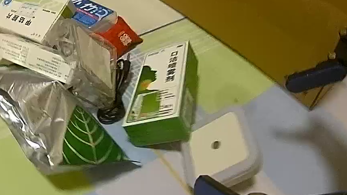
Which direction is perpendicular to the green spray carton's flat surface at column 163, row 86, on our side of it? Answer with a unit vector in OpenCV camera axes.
x=-0.38, y=-0.70, z=-0.61
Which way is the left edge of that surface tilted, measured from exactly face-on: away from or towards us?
away from us
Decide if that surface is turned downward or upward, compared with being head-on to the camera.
upward
